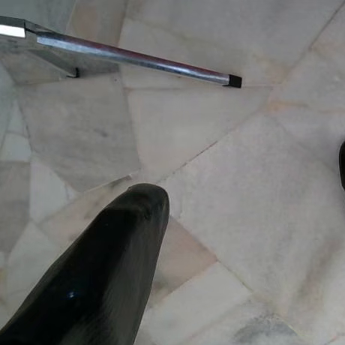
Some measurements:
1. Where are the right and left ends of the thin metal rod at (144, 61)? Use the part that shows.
(231, 80) and (36, 36)
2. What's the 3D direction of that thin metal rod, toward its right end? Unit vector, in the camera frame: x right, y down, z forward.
x=0.86, y=-0.03, z=0.50
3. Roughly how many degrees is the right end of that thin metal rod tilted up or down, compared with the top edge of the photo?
13 degrees down
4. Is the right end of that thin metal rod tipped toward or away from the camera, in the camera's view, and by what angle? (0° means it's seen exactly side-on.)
27 degrees away
